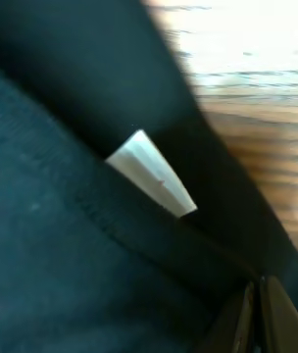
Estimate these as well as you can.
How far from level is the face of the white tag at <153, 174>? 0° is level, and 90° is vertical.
2°
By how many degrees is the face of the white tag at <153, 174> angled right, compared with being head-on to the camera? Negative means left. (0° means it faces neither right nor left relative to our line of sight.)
-18
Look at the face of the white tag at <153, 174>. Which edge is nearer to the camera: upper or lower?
The upper edge
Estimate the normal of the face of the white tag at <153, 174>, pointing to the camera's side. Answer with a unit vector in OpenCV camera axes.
x=-0.31, y=0.21, z=-0.93
